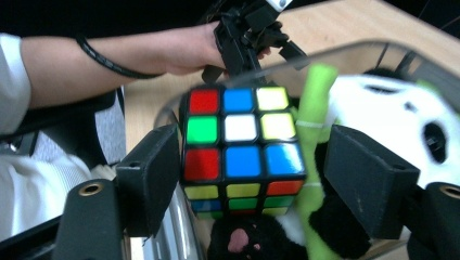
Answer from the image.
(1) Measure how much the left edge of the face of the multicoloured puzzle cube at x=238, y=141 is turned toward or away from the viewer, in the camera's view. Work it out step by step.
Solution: Normal (right, down, forward): [0.00, -0.59, -0.80]
Result: 2° toward.
